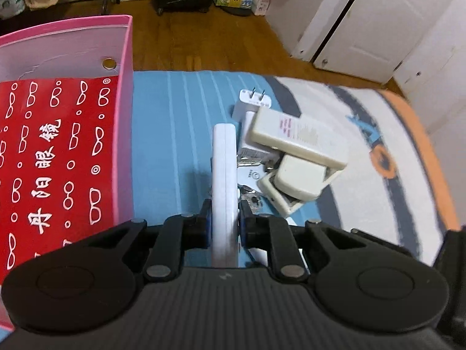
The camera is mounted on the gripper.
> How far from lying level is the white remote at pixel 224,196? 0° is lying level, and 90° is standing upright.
10 deg.
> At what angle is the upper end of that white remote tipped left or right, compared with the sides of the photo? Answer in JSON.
{"direction": "left", "degrees": 1}
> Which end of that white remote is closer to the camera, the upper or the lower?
Lower.
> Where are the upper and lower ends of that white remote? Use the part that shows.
223,123 and 225,267
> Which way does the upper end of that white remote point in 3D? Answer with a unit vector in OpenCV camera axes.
x=-0.02, y=-0.97, z=0.25
